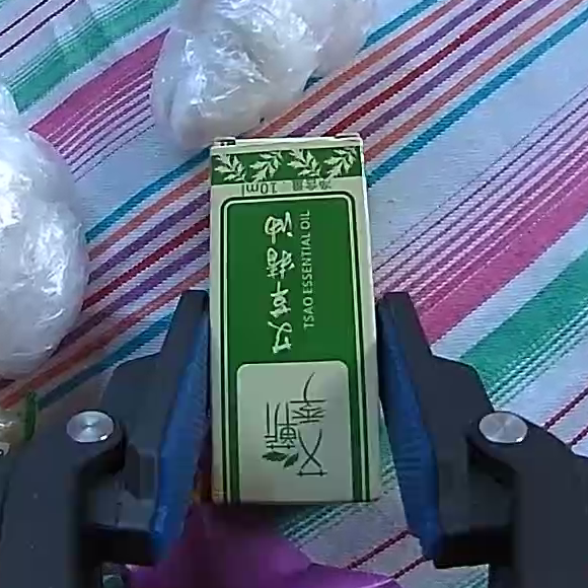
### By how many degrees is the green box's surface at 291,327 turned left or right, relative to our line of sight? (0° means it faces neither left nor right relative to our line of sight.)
Left by 6°

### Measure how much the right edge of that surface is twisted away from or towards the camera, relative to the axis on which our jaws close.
Towards by 6°

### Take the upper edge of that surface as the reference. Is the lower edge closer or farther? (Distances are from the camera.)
Closer

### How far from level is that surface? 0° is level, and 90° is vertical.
6°

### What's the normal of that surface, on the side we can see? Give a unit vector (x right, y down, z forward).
x=-0.10, y=-0.24, z=-0.97

